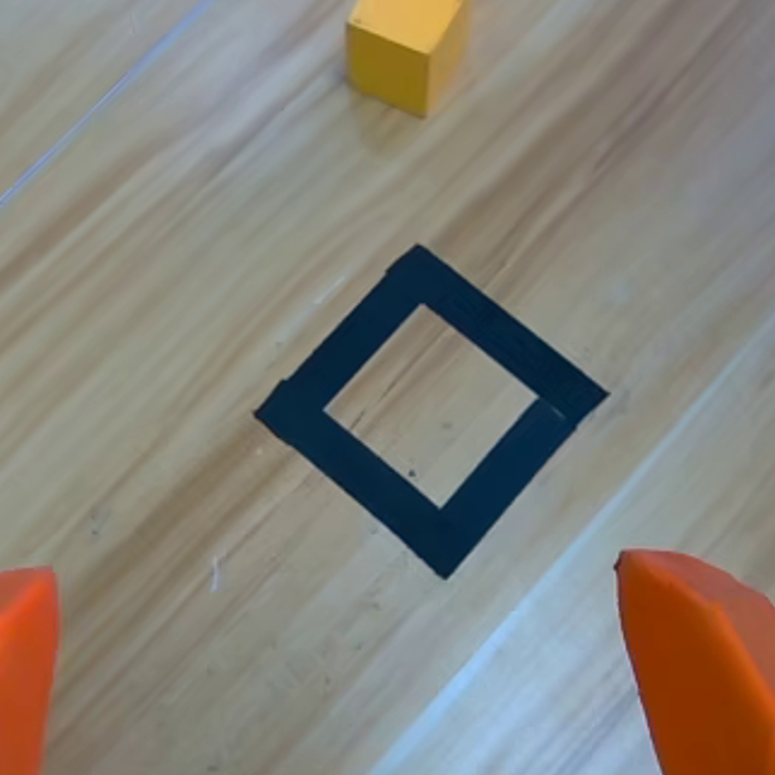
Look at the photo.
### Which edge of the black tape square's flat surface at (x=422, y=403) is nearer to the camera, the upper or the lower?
The lower edge.

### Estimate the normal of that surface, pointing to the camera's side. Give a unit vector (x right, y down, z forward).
x=0.03, y=-0.37, z=-0.93

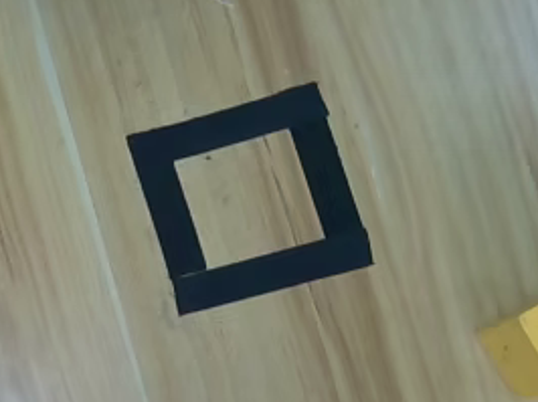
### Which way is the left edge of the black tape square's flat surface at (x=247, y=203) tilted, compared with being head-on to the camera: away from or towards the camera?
Towards the camera.

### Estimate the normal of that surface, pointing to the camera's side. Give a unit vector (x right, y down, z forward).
x=0.19, y=-0.32, z=-0.93

